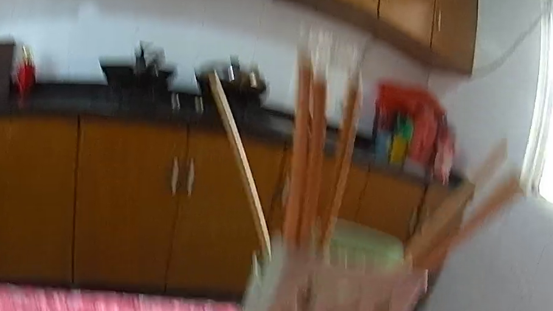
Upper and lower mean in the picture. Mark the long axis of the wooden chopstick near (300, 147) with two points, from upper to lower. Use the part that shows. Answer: (306, 50) and (288, 244)
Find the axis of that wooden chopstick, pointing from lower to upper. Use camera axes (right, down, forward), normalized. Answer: x=0.06, y=-0.83, z=-0.55
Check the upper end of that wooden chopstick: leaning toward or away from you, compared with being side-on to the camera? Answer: Toward me
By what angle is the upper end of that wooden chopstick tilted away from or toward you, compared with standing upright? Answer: Toward me by 27°
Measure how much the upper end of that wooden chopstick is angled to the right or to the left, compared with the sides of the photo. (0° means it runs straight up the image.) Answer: To the right by 5°
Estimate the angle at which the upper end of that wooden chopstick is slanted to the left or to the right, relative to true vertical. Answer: To the left by 8°
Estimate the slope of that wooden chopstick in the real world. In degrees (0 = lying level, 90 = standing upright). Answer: 62°
